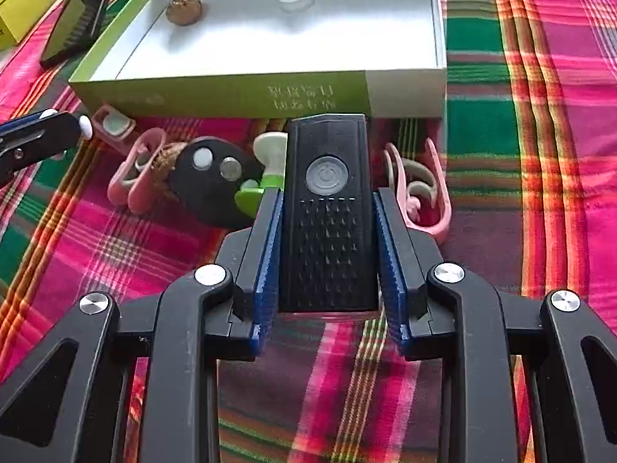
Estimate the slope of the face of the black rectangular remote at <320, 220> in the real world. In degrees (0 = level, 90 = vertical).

9 degrees

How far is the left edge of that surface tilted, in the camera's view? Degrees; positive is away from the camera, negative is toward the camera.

8

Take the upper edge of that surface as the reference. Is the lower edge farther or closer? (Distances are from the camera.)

closer

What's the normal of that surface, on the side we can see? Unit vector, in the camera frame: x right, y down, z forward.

(-0.17, -0.27, -0.95)

